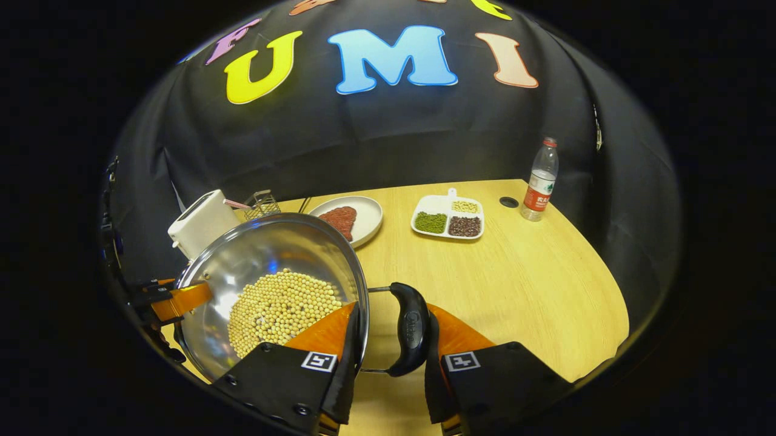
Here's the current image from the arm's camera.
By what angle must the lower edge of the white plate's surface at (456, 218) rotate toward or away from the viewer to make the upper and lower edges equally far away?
Turn it 50 deg away from the viewer

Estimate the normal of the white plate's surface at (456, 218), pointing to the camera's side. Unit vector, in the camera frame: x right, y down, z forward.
x=-0.16, y=-0.77, z=-0.62

